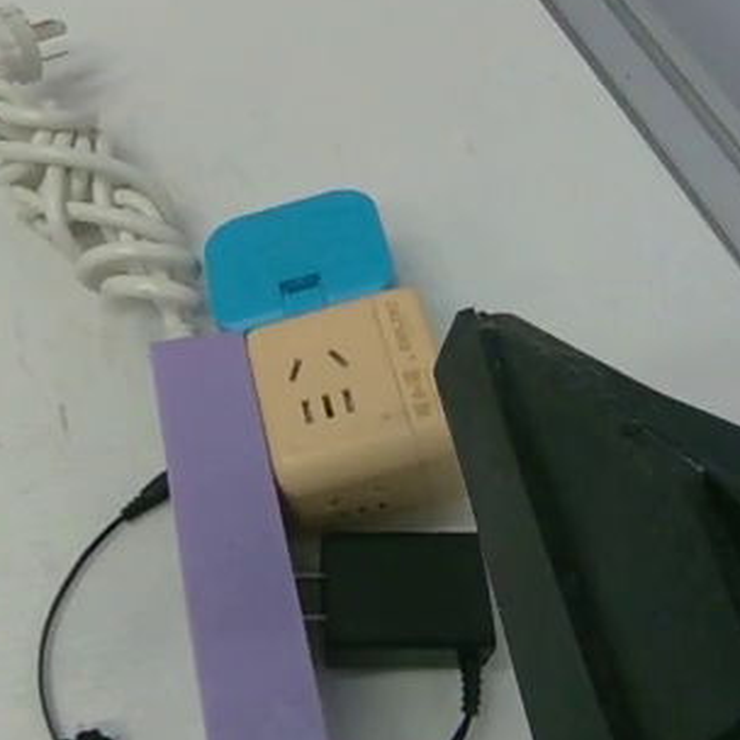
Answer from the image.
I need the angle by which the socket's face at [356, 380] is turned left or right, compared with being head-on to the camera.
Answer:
Left by 6 deg.
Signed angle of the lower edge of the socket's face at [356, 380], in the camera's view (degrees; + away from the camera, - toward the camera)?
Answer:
-25
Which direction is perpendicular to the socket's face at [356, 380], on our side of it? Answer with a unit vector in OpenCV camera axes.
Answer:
(-0.09, -0.43, -0.90)
